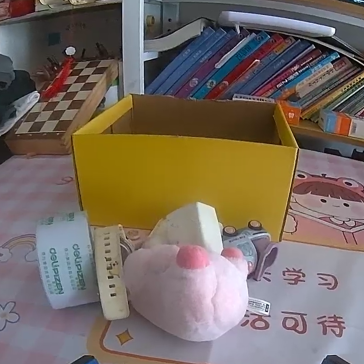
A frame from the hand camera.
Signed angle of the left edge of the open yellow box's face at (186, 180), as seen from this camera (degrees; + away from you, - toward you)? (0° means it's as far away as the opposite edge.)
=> 10
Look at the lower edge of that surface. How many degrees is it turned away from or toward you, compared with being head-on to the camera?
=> 26 deg away
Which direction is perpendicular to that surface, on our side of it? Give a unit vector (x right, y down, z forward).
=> (-0.16, 0.44, -0.88)
